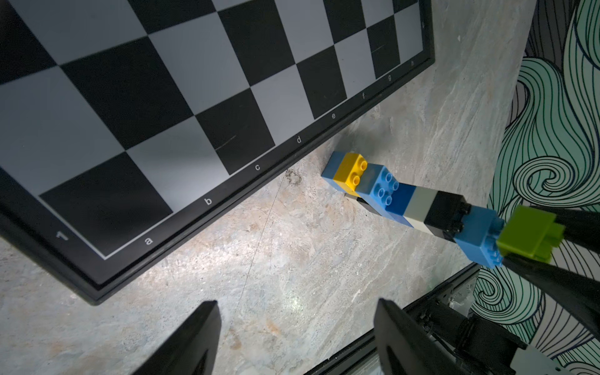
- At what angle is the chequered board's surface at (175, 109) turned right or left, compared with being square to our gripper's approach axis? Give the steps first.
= Normal (right, down, forward): x=0.54, y=0.20, z=-0.82
Fingers: x=-0.02, y=-0.44, z=0.90
Result: right by 32 degrees
